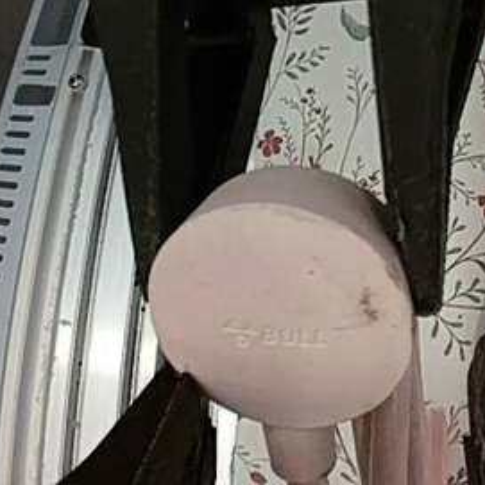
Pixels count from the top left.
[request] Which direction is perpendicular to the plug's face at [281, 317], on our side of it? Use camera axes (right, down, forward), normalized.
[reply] [-0.32, 0.40, -0.86]
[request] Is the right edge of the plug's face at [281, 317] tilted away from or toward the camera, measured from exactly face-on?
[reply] toward
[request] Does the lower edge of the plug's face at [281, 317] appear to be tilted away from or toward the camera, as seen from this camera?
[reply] away
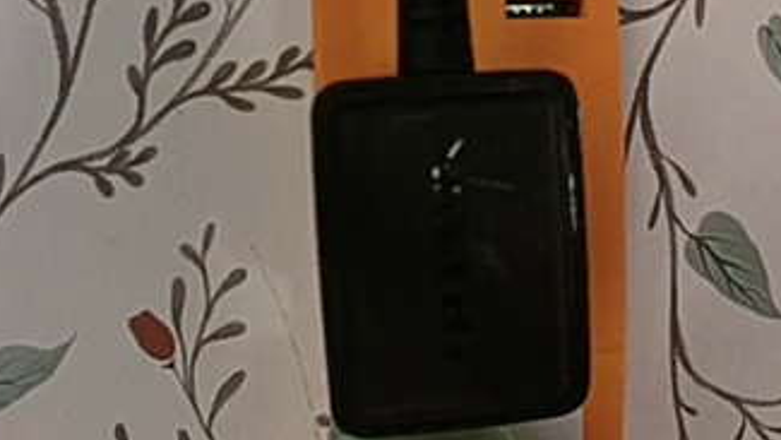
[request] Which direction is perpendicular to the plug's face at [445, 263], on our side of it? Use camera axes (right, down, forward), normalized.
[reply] [0.04, 0.13, -0.99]
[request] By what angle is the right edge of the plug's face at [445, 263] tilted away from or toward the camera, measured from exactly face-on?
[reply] 6° away
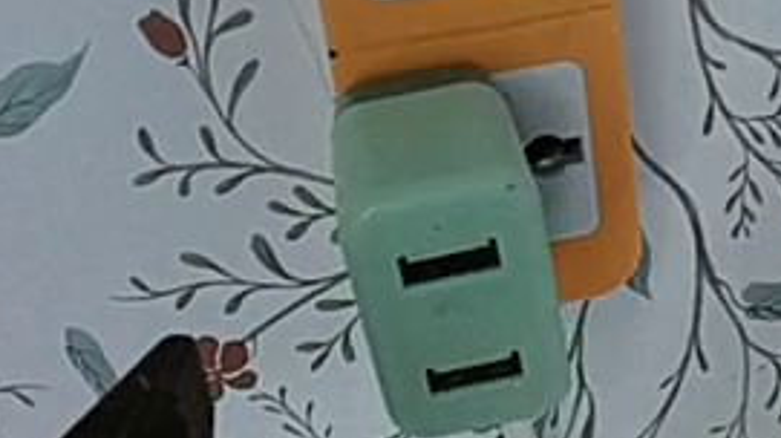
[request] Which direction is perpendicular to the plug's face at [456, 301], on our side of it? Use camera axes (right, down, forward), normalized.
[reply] [0.03, 0.45, -0.89]
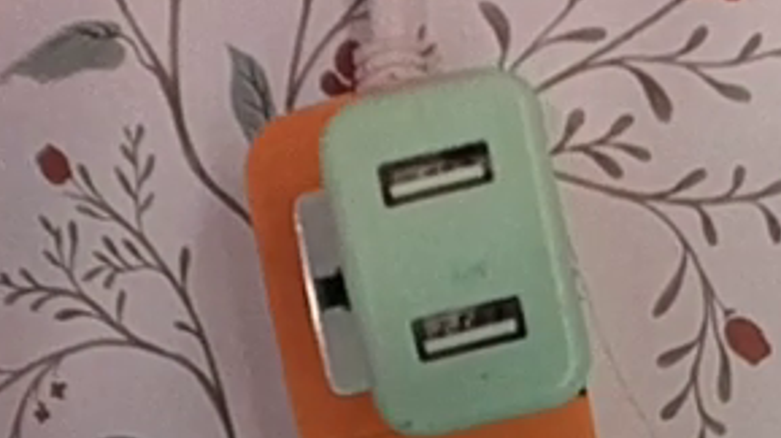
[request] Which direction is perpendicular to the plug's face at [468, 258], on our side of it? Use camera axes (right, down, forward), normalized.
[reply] [-0.15, -0.06, -0.99]
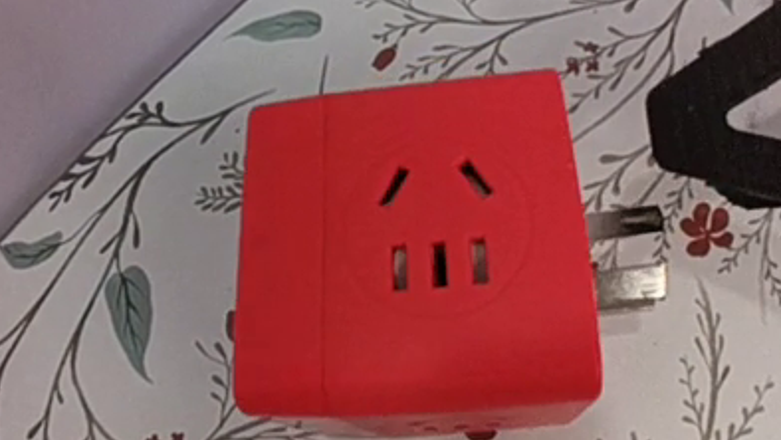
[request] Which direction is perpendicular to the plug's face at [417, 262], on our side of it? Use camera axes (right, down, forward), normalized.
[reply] [-0.16, -0.36, -0.92]
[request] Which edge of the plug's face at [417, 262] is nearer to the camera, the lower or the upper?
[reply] lower
